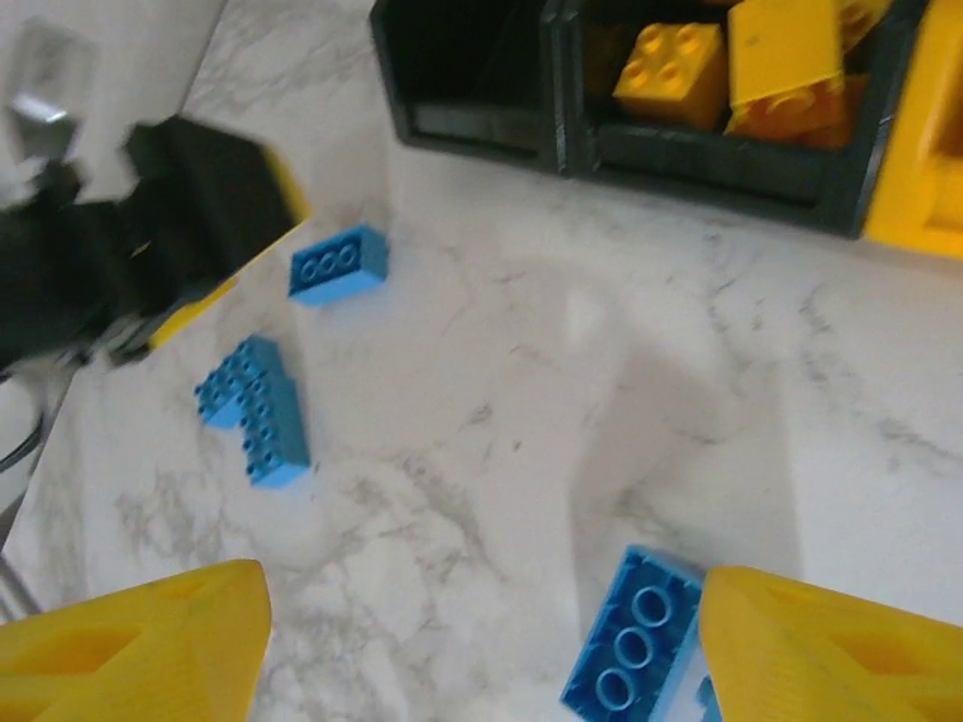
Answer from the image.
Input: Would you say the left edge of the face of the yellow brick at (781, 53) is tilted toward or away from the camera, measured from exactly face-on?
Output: away
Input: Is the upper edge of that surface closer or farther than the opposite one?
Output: farther
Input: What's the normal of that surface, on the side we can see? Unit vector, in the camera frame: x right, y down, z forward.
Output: x=-0.61, y=-0.19, z=-0.77
